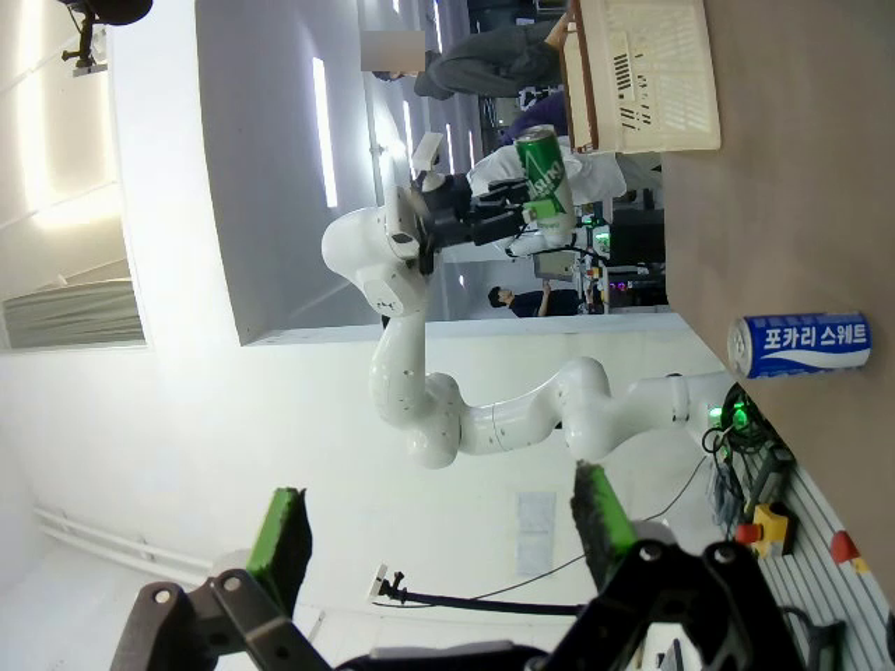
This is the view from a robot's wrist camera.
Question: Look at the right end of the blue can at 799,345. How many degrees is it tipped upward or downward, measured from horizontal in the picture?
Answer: 4 deg up.

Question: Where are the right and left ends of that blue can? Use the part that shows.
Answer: 870,340 and 728,350

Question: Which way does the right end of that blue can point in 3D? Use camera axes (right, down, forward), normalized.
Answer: x=0.97, y=-0.06, z=-0.22

